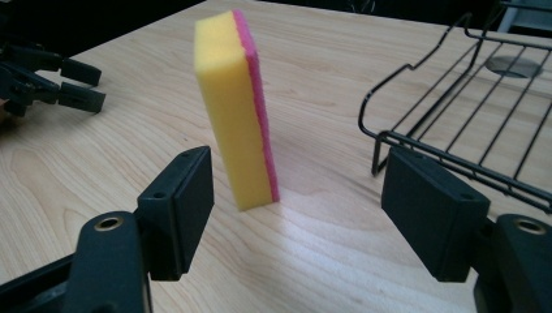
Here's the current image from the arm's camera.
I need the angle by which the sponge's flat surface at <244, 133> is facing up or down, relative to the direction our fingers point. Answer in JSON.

{"direction": "down", "degrees": 25}

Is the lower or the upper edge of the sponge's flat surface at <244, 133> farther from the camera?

Lower.

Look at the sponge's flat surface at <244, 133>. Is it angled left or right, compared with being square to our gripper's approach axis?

Right.

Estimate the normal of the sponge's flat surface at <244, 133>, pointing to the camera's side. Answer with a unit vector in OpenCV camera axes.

[0.18, 0.67, -0.72]

